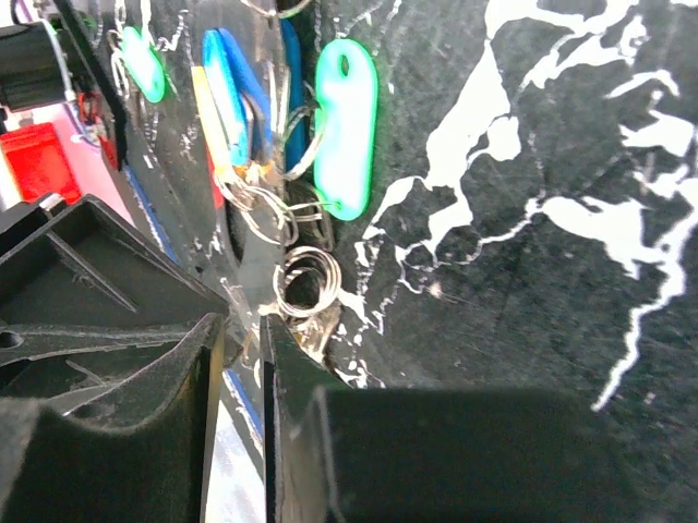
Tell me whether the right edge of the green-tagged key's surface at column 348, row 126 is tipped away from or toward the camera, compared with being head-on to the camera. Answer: Toward.
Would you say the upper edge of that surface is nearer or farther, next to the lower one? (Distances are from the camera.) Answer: Nearer.
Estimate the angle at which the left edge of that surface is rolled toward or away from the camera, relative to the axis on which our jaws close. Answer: Away by 58 deg.
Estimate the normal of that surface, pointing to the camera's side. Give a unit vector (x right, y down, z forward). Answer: x=-0.75, y=0.31, z=-0.58
